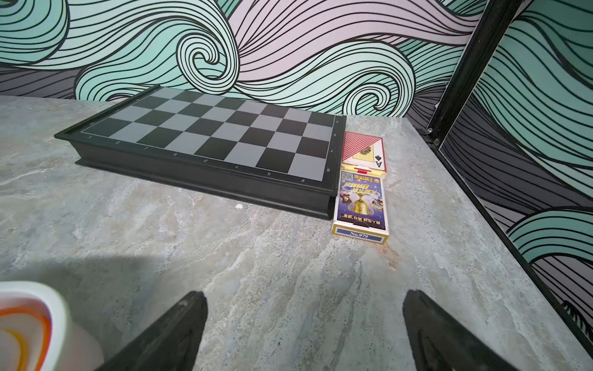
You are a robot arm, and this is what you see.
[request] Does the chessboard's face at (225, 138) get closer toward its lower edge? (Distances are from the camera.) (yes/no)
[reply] Yes
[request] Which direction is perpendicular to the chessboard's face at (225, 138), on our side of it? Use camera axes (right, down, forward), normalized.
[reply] x=0.05, y=-0.72, z=-0.69
